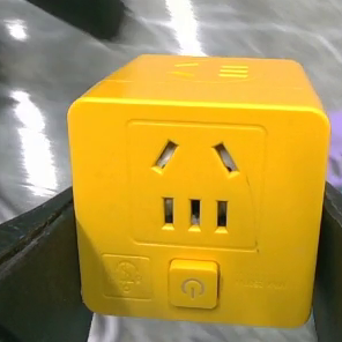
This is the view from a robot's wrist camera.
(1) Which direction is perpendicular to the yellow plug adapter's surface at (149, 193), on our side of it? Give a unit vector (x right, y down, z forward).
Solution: (-0.16, 0.39, -0.91)
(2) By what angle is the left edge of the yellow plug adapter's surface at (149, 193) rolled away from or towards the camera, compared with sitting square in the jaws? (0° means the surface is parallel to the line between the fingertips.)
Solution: 3 degrees away
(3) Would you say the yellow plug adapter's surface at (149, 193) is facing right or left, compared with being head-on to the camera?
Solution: left
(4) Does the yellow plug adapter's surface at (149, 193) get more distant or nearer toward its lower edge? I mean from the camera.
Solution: more distant
